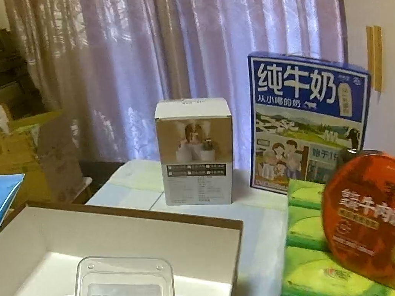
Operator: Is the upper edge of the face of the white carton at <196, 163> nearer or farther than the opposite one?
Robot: Nearer
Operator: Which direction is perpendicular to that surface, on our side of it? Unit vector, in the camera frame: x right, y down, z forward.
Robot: [0.01, 0.41, -0.91]
